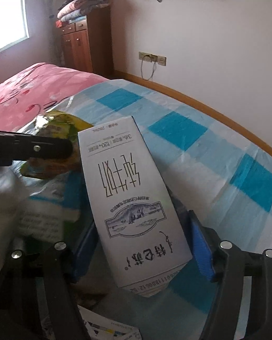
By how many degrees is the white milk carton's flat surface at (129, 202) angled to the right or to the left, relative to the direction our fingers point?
3 degrees left
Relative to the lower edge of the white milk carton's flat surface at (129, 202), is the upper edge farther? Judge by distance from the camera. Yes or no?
yes
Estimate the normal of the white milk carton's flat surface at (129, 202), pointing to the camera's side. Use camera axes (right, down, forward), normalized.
x=-0.09, y=-0.46, z=-0.88
